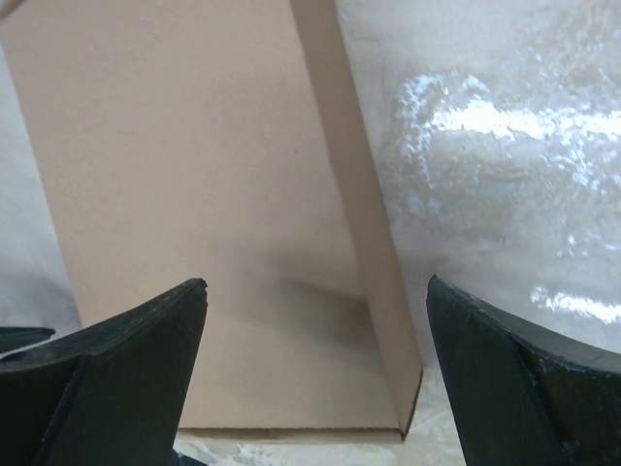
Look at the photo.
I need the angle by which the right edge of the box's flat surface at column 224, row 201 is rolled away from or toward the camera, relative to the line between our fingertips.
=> toward the camera by 23°
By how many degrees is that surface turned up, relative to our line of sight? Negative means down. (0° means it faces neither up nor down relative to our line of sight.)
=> -6
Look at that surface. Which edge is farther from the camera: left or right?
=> the left edge
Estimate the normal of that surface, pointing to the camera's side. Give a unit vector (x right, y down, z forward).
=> x=-0.41, y=0.15, z=-0.90
